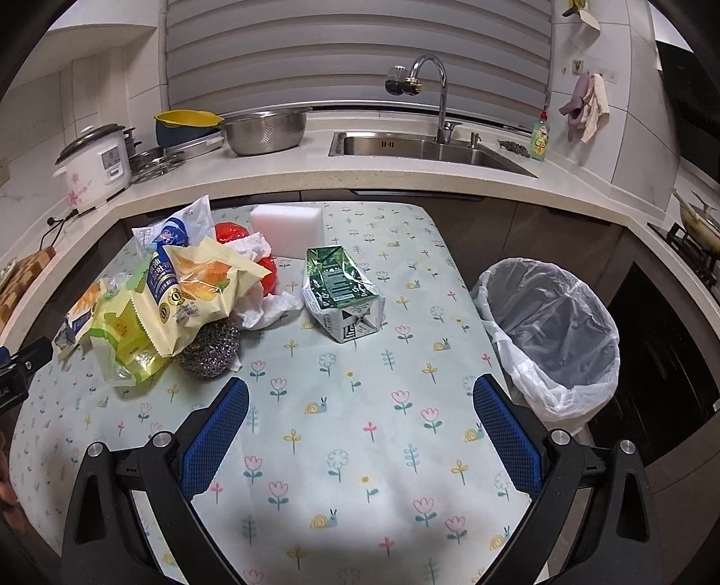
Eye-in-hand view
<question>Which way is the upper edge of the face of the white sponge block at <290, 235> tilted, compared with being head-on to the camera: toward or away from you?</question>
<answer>toward me</answer>
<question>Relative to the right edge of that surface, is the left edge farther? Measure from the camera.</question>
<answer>yes</answer>
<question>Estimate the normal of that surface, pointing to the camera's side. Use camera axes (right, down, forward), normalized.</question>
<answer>[-0.23, 0.63, -0.74]</answer>
